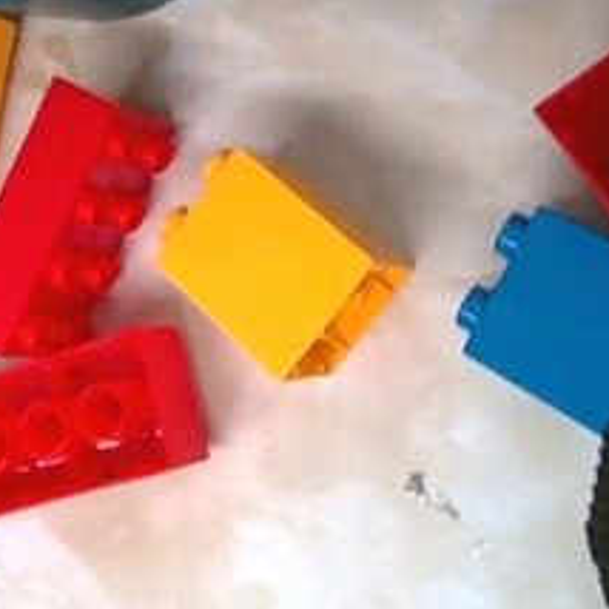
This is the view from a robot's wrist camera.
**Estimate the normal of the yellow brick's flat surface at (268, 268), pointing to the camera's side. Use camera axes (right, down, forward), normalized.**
[-0.35, 0.01, -0.94]

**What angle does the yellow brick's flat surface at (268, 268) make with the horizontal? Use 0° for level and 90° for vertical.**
1 degree

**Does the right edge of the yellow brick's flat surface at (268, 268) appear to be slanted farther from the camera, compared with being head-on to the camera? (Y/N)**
N

